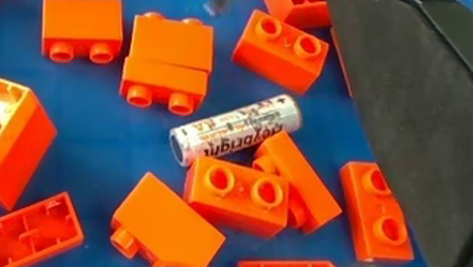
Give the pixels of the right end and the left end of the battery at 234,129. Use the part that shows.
299,109 and 171,149
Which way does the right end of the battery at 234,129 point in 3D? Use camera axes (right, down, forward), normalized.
x=0.87, y=-0.29, z=0.41
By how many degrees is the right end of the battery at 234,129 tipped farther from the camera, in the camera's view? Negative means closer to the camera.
24
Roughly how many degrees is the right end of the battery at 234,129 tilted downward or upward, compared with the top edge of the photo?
17° up
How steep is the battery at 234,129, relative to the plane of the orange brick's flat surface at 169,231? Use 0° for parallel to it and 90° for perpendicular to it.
5°
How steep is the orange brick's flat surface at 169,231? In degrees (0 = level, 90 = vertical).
1°
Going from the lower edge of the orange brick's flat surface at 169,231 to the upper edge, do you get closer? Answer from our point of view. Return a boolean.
false
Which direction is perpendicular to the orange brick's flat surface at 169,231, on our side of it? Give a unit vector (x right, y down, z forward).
x=0.21, y=-0.35, z=-0.91
